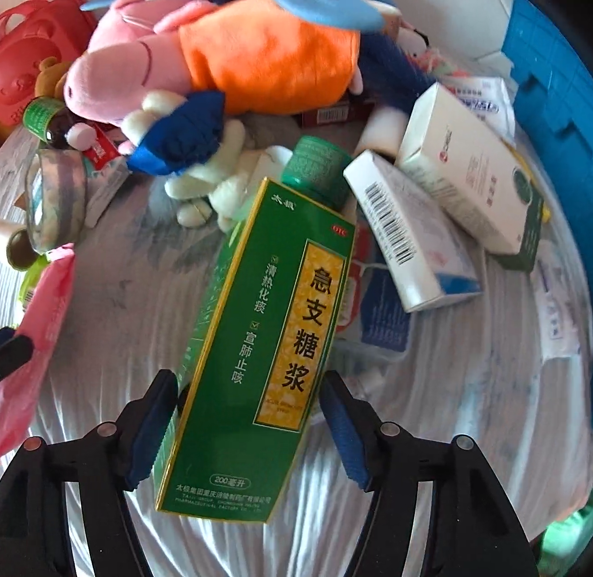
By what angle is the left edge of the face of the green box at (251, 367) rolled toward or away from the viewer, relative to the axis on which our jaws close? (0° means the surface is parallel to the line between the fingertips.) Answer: toward by 14°
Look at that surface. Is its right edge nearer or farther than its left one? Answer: farther
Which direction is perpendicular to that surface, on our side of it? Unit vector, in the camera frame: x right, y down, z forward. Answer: (0.41, -0.15, -0.90)
